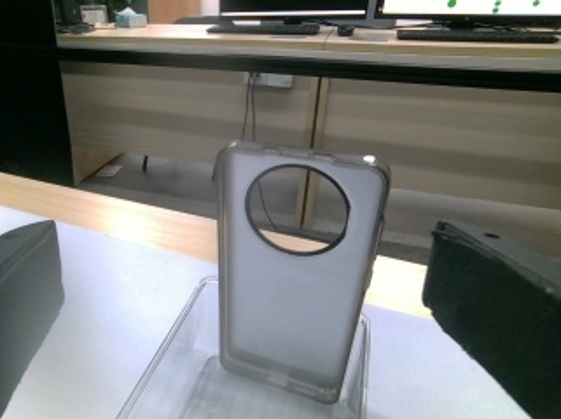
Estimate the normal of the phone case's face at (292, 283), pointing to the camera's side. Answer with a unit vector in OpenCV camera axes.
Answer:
[-0.20, 0.50, -0.85]
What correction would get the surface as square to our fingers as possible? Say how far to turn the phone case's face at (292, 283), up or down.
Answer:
turn it up by 14°
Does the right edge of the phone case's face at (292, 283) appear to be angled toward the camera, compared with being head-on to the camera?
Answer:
yes
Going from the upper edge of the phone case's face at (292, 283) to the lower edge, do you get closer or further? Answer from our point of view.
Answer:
further
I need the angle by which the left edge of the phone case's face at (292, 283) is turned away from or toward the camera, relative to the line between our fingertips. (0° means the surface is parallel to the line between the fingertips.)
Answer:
away from the camera by 21°
